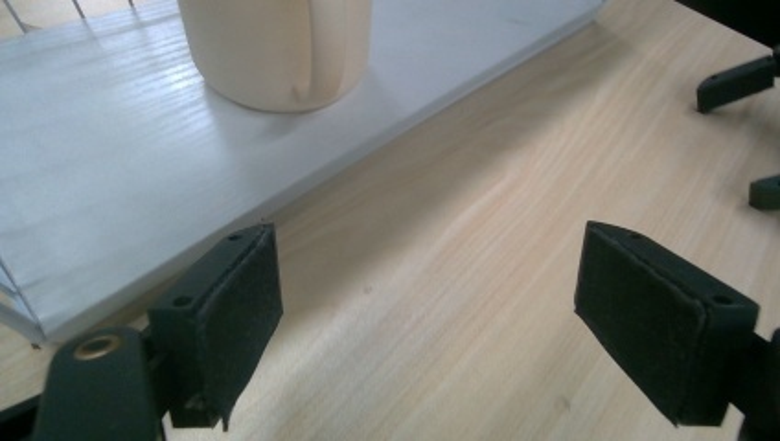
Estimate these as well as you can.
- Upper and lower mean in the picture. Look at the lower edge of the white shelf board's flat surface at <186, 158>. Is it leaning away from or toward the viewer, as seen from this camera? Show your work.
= Normal (right, down, forward): (0.16, -0.55, -0.82)
Result: toward the viewer
